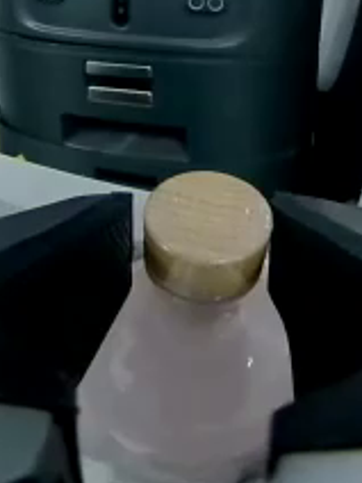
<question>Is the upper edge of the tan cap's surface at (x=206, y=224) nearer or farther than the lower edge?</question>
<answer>Farther</answer>
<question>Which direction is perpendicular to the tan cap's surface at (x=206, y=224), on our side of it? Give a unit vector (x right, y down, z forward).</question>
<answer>x=-0.02, y=-0.40, z=-0.92</answer>
